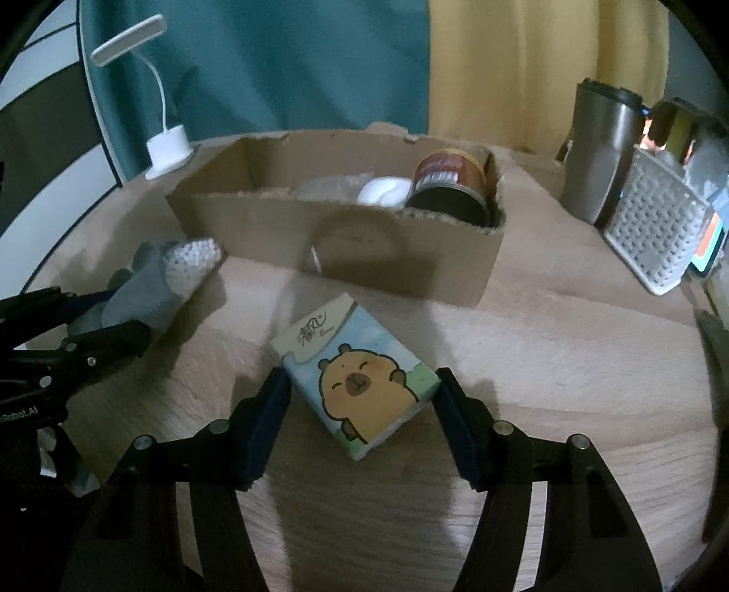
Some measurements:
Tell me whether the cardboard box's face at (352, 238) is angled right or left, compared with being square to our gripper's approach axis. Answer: Left
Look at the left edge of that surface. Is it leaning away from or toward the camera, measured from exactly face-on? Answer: Away from the camera
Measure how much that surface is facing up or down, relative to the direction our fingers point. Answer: 42° down
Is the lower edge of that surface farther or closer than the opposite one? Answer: Farther
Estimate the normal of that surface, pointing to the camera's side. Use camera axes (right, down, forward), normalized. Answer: x=-0.32, y=0.79, z=-0.53
